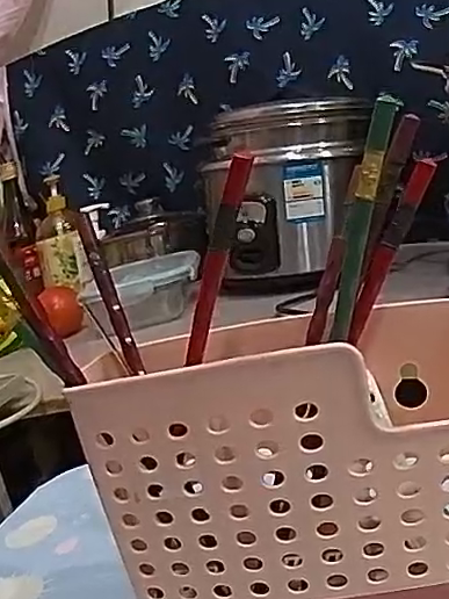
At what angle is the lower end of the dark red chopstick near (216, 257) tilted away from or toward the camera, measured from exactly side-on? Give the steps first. Ends: lower (193, 366); upper (245, 150)
Axis, upper to lower (right, down, forward): (-0.18, 0.90, 0.39)
Result: Away by 20°.
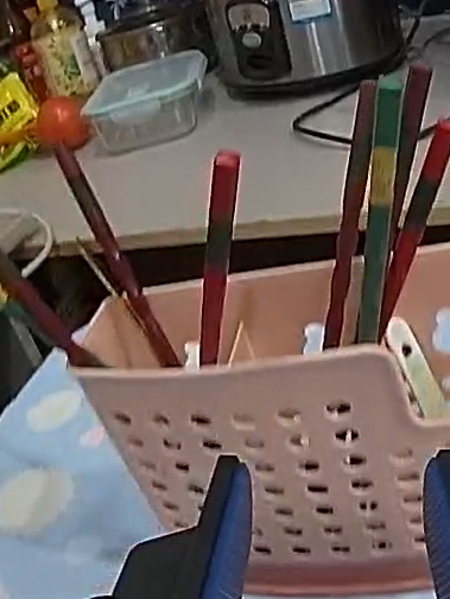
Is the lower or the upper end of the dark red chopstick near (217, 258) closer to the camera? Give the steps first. Ends: upper (227, 150); lower (208, 366)
Axis, lower to upper (right, down, forward): (0.07, -0.71, -0.70)
Result: Upper.
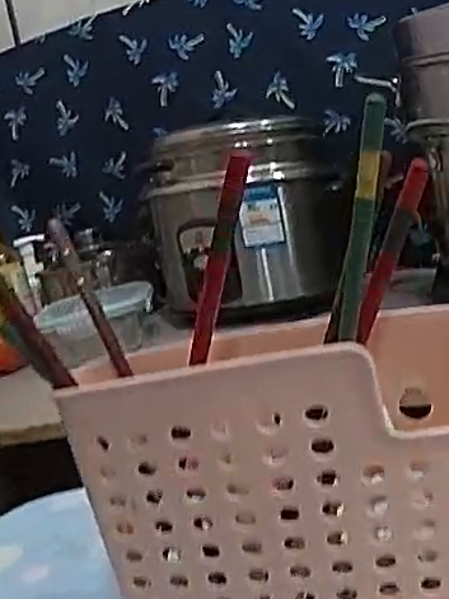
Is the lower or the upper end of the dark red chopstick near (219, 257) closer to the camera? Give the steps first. Ends: upper (242, 150); lower (197, 366)
Axis, lower to upper (right, down, forward): (0.18, -0.92, -0.36)
Result: Upper.
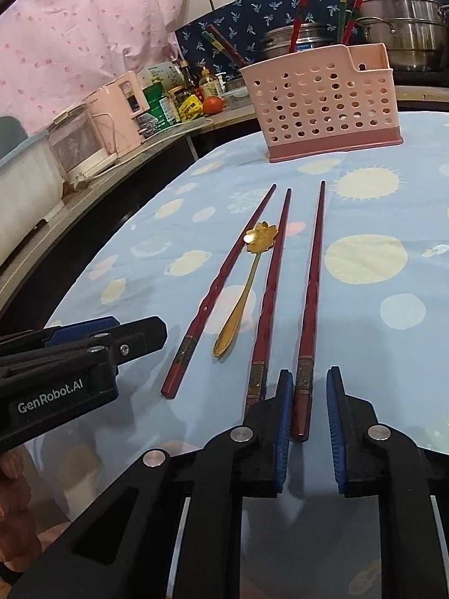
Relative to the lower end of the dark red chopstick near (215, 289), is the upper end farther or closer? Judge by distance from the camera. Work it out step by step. Ends: upper (275, 184); lower (166, 398)
Axis, lower to upper (right, down, forward): (0.35, -0.74, 0.57)
Result: Farther.
